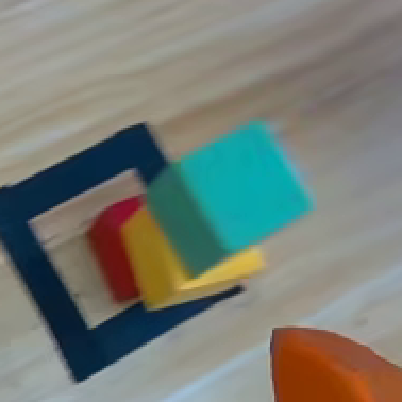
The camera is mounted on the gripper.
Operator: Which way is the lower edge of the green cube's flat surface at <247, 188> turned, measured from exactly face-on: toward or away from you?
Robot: Toward
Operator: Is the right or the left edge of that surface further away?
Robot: Right
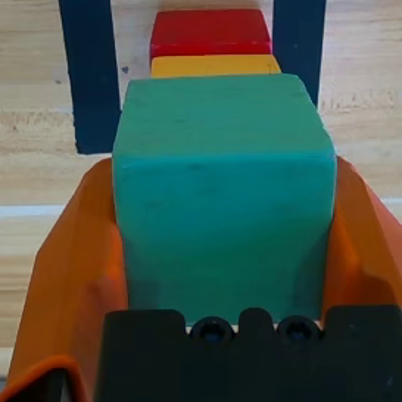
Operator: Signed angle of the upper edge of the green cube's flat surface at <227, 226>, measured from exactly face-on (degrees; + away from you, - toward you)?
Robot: -36
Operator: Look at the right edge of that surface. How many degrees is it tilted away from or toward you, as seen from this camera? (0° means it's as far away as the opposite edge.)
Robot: Away by 4°
